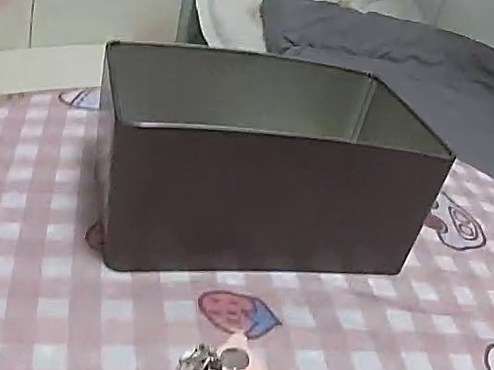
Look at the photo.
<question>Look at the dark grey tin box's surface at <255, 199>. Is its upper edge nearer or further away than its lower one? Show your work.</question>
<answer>Normal (right, down, forward): (0.24, 0.56, -0.80)
Result: Nearer.</answer>
